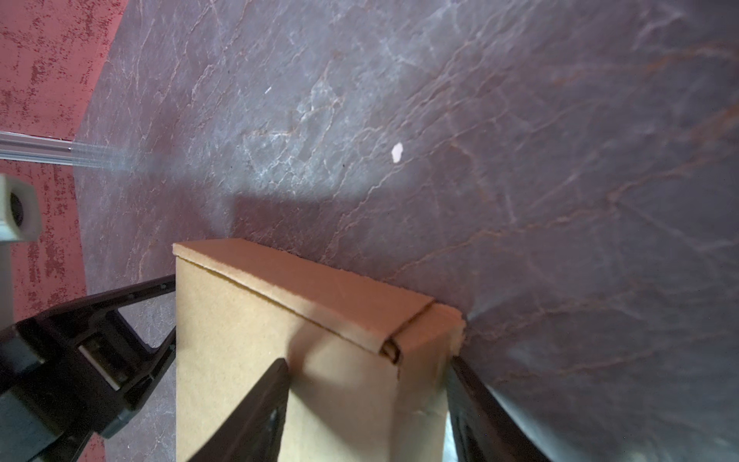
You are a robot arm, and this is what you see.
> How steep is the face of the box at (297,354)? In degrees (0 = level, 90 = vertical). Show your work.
Normal (right, down, forward): (-0.53, 0.07, -0.84)
Up: (-0.55, 0.07, -0.83)
Result: 1°.
